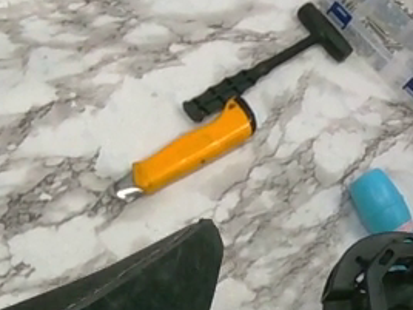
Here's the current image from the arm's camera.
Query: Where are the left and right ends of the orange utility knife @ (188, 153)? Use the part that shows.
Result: (116, 195) and (254, 115)
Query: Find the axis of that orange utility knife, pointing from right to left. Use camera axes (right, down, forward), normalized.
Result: [-0.79, 0.50, -0.37]
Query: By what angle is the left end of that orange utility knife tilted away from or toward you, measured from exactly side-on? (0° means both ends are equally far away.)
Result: Toward by 21 deg
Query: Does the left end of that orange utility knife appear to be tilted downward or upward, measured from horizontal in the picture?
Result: Down
